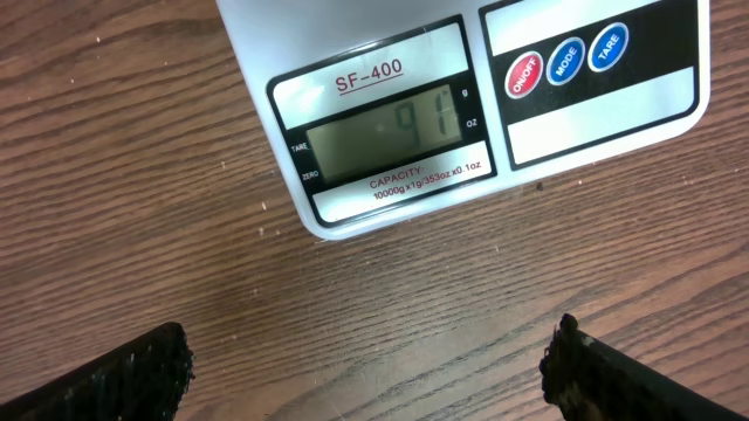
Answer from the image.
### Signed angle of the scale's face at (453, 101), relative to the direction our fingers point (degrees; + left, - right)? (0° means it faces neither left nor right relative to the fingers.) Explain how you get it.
Normal (right, down, forward): x=0.03, y=0.33, z=-0.95
Fingers: x=0.01, y=-0.44, z=0.90
Result: -2

